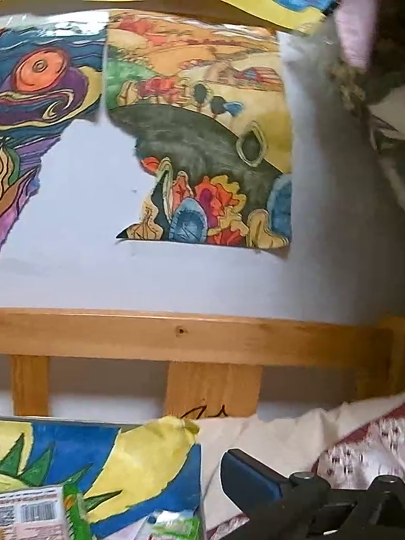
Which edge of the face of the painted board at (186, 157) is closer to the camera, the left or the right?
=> The left edge.
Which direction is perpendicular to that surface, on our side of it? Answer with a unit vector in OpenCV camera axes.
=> (0.20, 0.03, -0.98)
